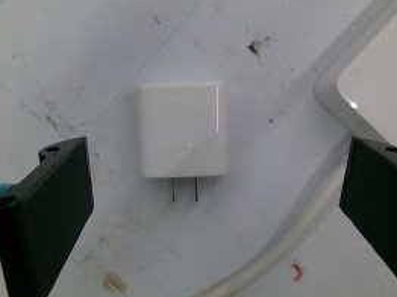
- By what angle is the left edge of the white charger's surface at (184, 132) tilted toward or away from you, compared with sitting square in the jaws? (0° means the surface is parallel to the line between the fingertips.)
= 2 deg away
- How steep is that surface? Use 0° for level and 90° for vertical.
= 3 deg
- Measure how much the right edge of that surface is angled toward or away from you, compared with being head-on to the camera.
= 2 deg toward
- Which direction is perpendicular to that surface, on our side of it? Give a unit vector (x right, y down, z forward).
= (0.00, 0.01, -1.00)
